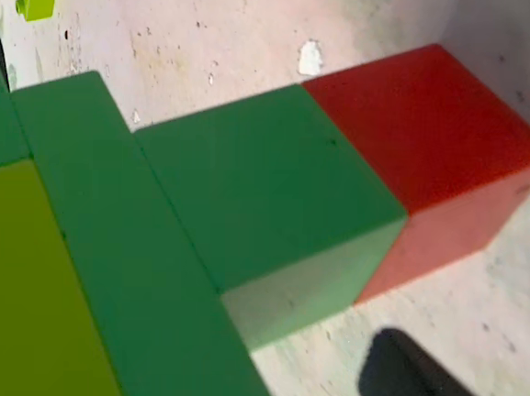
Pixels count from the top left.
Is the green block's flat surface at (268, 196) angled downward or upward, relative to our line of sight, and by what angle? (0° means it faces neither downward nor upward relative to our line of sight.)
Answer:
upward by 34°
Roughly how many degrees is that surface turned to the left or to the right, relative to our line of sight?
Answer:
to the right by 21°
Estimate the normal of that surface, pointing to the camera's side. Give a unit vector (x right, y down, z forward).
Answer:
x=0.30, y=-0.54, z=-0.79
